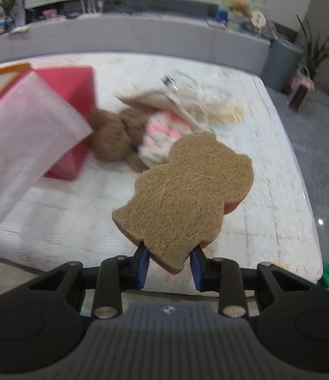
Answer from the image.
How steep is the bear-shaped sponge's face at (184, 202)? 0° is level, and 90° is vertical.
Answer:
9°.
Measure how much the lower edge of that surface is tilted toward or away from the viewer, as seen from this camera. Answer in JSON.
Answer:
{"direction": "toward", "degrees": 26}
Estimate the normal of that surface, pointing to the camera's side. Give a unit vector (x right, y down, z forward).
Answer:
[-0.04, -0.49, -0.87]
